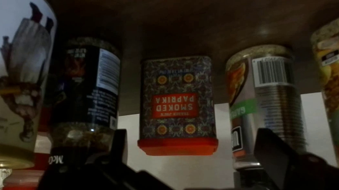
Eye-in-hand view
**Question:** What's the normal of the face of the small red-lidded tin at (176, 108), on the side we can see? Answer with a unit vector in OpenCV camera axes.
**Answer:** (-0.10, -0.39, -0.91)

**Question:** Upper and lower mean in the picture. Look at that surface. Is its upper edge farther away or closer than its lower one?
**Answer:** farther away

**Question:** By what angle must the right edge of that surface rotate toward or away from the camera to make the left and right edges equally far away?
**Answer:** turn it away from the camera by 4 deg

